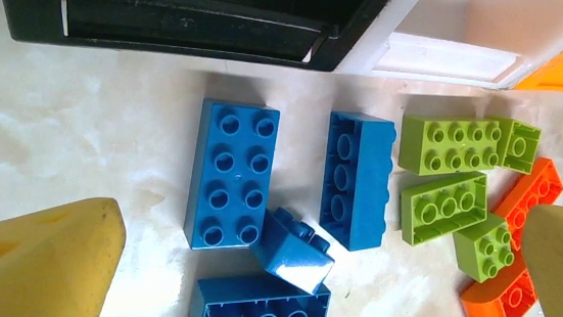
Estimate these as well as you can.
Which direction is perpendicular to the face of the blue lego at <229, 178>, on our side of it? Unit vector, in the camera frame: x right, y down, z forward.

[0.38, 0.23, -0.89]

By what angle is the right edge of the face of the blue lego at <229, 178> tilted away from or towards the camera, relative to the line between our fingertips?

away by 28 degrees

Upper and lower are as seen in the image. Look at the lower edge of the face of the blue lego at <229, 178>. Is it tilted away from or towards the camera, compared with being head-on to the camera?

away

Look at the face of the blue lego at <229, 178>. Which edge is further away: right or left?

right

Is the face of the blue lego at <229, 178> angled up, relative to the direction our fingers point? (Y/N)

Y

